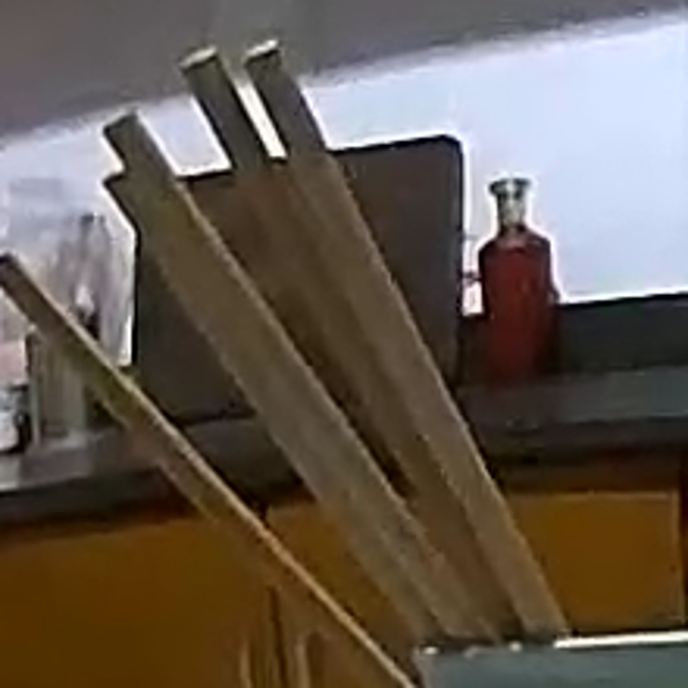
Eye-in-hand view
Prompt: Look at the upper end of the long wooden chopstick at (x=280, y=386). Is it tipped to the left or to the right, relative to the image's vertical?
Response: left

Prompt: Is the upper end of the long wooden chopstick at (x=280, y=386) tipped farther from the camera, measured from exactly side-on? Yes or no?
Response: no

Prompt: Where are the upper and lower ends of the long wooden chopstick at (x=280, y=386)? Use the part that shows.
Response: (x=110, y=121) and (x=459, y=650)

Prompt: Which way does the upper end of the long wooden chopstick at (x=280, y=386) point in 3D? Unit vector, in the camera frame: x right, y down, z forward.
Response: x=-0.54, y=-0.81, z=-0.21

